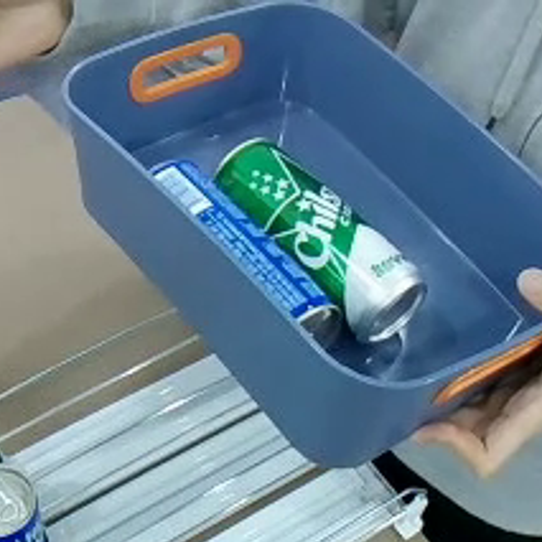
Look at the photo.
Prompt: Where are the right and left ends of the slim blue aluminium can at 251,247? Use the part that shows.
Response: 339,335 and 161,161

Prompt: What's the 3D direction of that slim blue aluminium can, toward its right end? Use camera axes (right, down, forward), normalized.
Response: (0.64, 0.65, -0.41)

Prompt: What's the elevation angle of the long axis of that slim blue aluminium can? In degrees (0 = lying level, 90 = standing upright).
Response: 4 degrees

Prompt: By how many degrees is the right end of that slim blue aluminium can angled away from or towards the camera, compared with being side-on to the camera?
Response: towards by 26 degrees

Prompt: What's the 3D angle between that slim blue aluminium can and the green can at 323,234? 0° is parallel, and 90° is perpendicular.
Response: 1 degree

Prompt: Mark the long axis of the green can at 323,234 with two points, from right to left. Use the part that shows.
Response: 411,320 and 232,151

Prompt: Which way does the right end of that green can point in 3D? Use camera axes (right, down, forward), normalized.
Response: (0.64, 0.65, -0.42)

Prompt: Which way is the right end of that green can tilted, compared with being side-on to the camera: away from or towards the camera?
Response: towards

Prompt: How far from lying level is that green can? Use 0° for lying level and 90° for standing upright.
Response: 3 degrees

